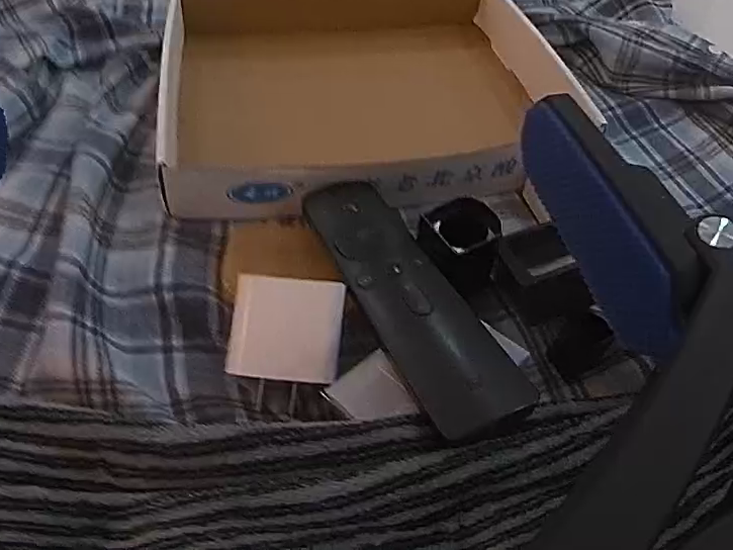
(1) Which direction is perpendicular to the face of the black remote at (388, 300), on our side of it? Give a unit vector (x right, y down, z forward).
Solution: x=-0.05, y=-0.68, z=-0.73
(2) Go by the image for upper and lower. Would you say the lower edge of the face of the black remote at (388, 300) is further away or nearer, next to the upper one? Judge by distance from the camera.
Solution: nearer
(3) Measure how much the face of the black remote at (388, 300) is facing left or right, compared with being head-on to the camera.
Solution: 2° left
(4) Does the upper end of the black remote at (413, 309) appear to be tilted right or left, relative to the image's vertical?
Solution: left
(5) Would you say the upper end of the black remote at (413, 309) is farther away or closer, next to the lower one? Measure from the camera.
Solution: farther away
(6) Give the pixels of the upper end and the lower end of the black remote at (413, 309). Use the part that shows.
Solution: (332, 180) and (495, 433)
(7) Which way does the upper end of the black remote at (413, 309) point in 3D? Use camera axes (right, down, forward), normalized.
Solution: x=-0.37, y=-0.67, z=0.64
